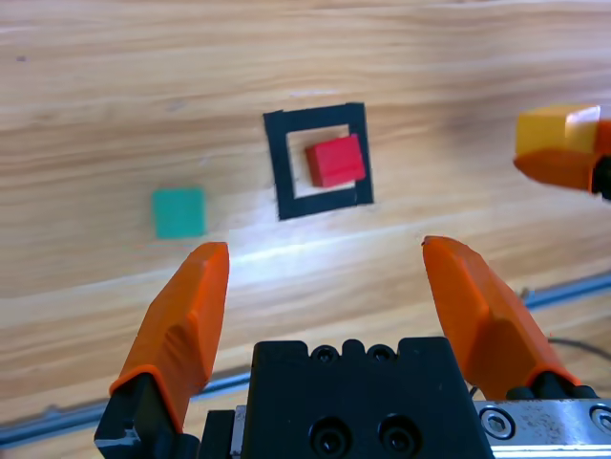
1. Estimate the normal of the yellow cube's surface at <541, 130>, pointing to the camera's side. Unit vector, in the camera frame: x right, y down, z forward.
x=-0.90, y=0.27, z=-0.34
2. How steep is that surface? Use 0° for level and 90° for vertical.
81°
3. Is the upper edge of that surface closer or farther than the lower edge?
closer
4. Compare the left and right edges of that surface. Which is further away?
the left edge
